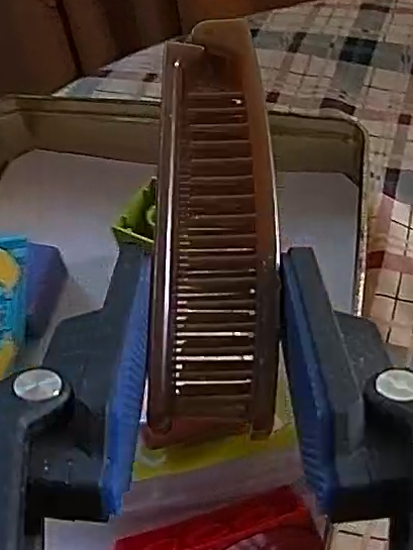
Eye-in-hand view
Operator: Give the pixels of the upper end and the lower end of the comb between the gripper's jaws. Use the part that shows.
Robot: (215, 20) and (212, 445)
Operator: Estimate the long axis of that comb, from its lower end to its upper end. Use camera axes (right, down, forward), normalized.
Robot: [0.01, -0.95, 0.32]
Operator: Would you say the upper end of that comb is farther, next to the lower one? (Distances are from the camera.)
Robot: yes
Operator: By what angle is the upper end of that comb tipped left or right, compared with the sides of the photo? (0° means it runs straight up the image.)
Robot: 0 degrees
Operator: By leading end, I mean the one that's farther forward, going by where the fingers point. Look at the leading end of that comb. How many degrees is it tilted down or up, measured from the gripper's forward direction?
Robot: 41 degrees up
